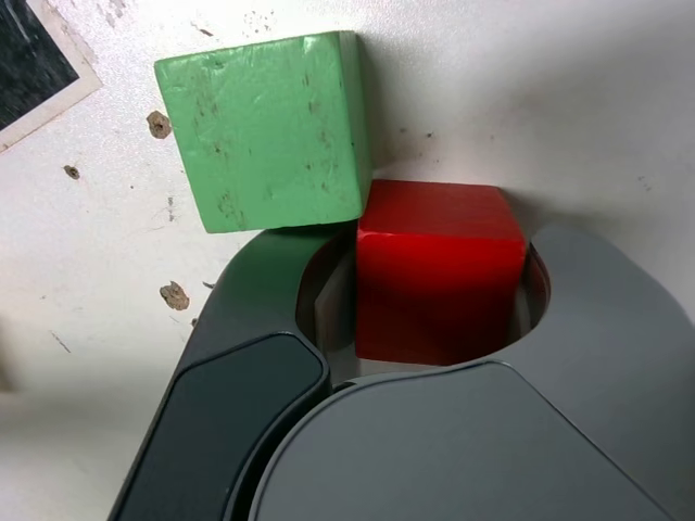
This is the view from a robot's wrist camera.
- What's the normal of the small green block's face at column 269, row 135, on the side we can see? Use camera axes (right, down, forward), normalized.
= [-0.09, 0.45, -0.89]
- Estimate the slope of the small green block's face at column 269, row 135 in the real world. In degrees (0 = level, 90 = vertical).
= 1°.
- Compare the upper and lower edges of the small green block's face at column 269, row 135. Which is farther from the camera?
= Lower.
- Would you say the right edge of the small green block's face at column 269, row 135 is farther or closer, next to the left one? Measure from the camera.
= Closer.
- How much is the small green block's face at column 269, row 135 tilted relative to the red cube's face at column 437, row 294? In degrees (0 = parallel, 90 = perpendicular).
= 4°.
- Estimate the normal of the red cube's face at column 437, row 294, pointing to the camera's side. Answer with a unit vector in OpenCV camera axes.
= [-0.17, 0.46, -0.87]
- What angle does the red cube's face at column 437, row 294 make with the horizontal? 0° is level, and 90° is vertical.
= 4°.
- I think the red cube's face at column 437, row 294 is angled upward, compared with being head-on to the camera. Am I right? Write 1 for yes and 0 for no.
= 0
